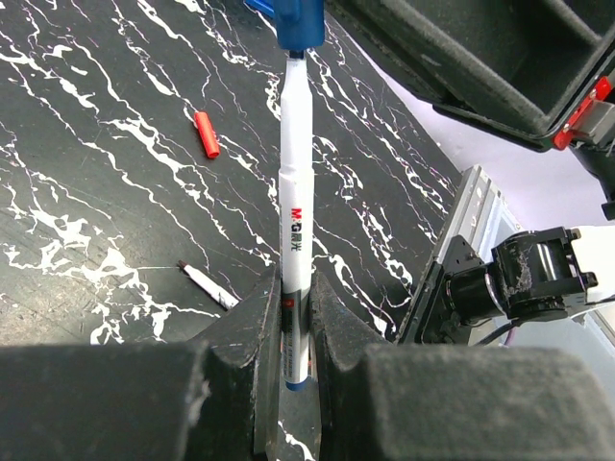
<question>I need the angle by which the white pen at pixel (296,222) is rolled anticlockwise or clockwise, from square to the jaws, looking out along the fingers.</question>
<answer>1° clockwise.</answer>
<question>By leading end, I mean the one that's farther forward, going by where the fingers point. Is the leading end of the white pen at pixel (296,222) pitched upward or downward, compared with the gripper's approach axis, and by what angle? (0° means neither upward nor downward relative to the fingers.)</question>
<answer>70° upward.</answer>
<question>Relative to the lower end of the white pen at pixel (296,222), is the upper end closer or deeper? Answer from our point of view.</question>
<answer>Closer.</answer>
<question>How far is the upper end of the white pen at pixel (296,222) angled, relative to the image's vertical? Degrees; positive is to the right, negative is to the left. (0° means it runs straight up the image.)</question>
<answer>0</answer>
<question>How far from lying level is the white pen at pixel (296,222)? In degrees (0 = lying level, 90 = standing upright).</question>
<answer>44°.</answer>
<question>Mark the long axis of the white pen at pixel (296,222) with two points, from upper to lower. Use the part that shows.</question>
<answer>(297,51) and (295,390)</answer>
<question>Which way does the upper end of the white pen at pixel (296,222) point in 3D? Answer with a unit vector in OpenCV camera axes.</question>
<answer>[0.02, -0.87, -0.50]</answer>
